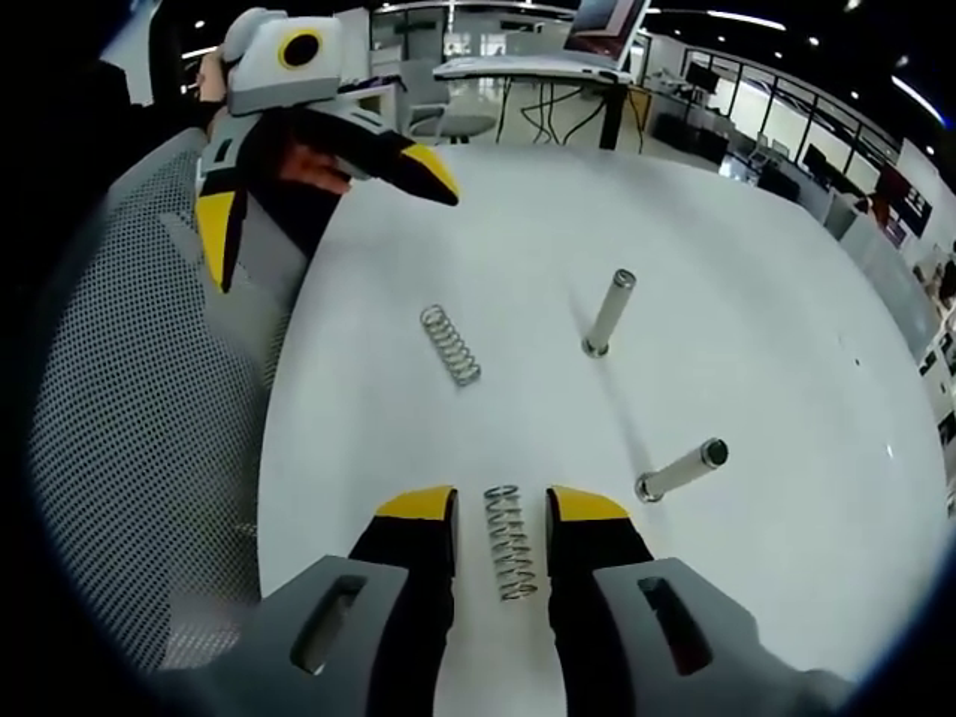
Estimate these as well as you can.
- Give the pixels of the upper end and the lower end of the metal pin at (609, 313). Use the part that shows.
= (628, 271) and (590, 355)
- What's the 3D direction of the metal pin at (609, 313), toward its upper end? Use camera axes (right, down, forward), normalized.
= [-0.01, -0.55, -0.84]
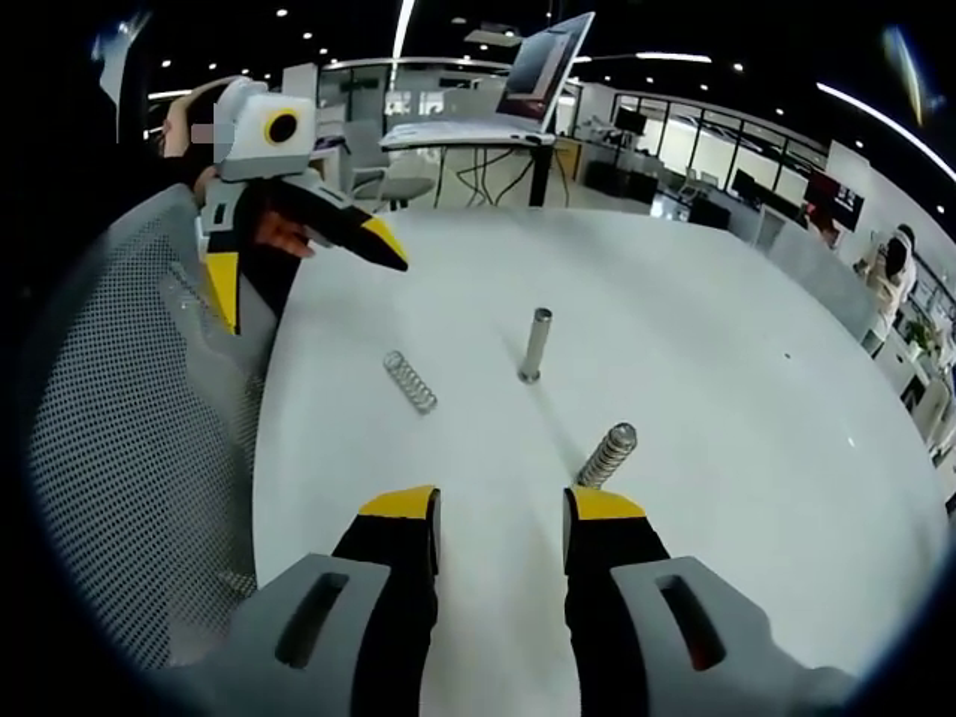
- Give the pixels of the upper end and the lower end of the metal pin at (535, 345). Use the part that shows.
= (544, 308) and (526, 383)
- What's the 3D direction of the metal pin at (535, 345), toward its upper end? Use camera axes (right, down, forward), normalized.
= [0.05, -0.70, -0.72]
